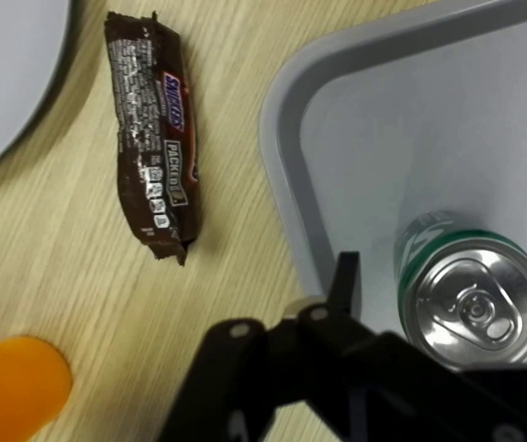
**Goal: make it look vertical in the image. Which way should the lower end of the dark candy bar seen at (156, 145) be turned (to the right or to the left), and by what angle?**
Turn it 6 degrees left.

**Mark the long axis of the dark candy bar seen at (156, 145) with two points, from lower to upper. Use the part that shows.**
(168, 266) and (143, 12)

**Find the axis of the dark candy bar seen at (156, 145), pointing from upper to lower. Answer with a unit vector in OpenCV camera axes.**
[0.08, 1.00, 0.05]

